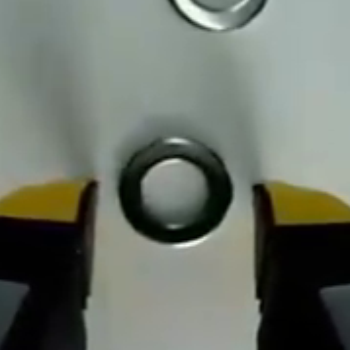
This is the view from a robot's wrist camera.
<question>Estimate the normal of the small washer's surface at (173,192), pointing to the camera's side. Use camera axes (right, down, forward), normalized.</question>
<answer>(0.02, 0.12, -0.99)</answer>
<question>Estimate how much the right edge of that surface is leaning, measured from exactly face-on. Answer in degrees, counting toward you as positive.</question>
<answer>-1</answer>
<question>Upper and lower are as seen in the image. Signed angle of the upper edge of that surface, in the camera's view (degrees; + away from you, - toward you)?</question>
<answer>-9</answer>
